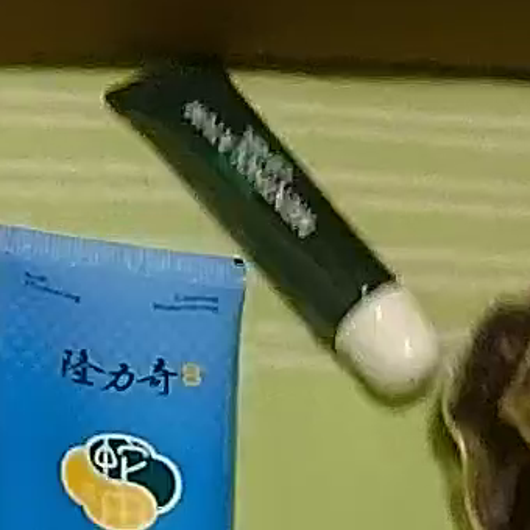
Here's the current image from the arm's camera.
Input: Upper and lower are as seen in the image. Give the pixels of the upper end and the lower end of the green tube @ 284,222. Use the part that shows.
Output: 146,58 and 417,390
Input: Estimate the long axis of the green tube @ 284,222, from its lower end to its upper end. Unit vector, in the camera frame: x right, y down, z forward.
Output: [-0.58, -0.73, 0.37]
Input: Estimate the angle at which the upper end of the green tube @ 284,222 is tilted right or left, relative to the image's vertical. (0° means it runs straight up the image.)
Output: Left by 39 degrees
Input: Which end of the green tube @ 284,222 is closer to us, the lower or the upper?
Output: The lower end
